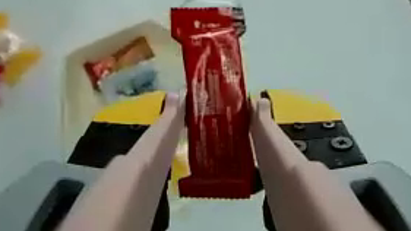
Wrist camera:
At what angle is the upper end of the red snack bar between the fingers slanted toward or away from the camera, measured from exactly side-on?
Away from the camera by 16°.
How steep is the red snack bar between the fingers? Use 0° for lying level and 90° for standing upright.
1°.
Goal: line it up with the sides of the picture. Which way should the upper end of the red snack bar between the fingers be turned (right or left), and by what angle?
Turn it right by 7°.
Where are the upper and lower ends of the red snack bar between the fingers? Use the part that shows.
[204, 5] and [228, 199]
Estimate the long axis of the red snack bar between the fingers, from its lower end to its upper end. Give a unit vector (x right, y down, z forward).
x=-0.10, y=-0.97, z=0.21
